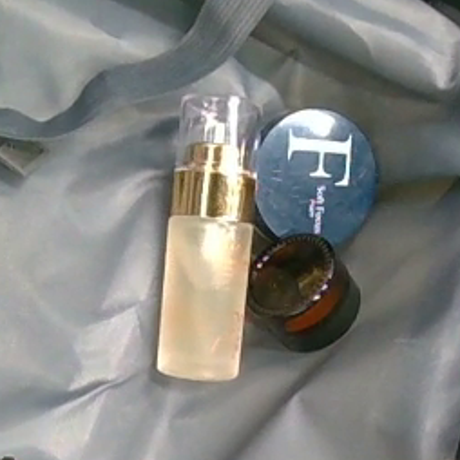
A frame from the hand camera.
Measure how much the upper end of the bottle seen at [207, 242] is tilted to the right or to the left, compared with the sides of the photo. right by 5°
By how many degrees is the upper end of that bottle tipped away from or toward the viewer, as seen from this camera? away by 1°
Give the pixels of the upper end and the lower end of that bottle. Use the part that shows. [221, 94] and [194, 380]
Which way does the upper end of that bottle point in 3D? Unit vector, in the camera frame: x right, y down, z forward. [0.10, -0.99, 0.03]
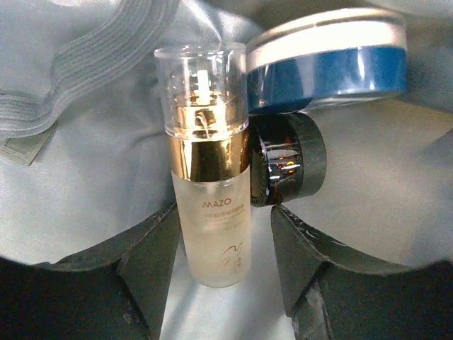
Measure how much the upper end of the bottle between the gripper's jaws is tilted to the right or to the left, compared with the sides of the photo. left by 6°
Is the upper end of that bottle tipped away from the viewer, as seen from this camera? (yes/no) no
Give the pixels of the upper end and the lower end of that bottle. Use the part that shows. [197, 44] and [224, 287]
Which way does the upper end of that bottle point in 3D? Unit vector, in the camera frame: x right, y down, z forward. [-0.07, -0.89, -0.45]
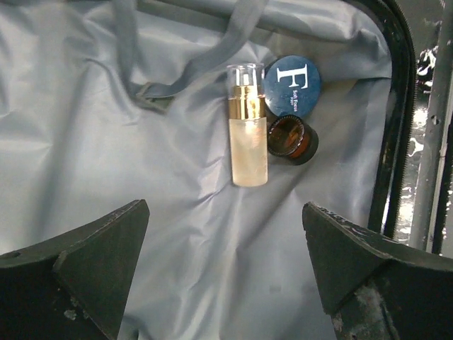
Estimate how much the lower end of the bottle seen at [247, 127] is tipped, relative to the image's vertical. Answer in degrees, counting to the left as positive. -3
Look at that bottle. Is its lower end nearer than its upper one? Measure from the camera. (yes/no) no
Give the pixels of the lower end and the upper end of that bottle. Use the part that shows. [250, 186] and [244, 64]
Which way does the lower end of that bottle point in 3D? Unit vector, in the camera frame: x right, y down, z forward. [0.07, 0.95, 0.30]
